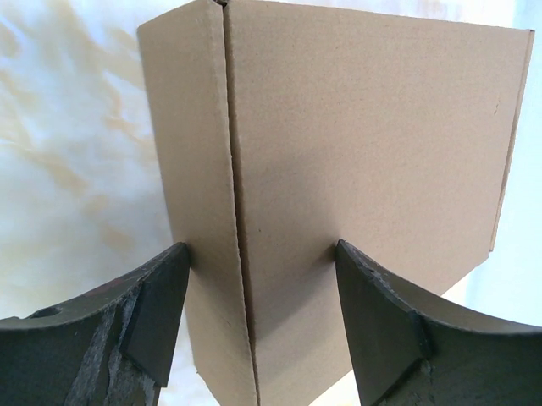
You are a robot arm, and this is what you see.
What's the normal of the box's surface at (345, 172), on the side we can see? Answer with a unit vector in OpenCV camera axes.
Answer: x=0.62, y=0.24, z=-0.75
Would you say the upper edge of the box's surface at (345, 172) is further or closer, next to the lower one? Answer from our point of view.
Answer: Closer
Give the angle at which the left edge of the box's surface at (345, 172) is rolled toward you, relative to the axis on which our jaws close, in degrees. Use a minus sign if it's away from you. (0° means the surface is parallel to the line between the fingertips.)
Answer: 38
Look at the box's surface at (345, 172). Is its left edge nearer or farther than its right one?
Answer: Nearer
